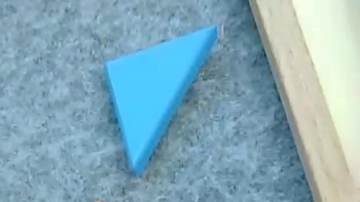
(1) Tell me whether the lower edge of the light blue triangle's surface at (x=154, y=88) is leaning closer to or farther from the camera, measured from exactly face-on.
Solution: Closer.
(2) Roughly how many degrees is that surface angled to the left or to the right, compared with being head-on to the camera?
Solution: 10 degrees left.
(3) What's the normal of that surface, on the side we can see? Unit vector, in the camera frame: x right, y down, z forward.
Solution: [-0.12, -0.36, -0.92]
